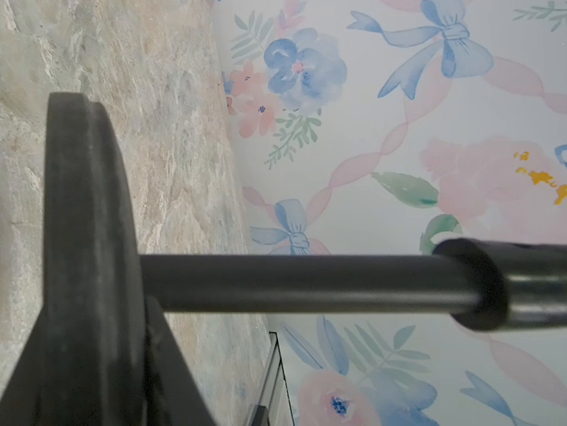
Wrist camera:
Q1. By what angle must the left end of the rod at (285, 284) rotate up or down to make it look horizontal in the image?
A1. turn it 2 degrees down

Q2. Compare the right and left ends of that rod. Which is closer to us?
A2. the left end

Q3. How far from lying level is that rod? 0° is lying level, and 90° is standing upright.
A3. 53 degrees

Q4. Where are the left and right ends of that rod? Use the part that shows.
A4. (141, 280) and (483, 290)

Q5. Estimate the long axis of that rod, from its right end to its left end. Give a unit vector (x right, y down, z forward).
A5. x=-0.86, y=0.02, z=-0.50

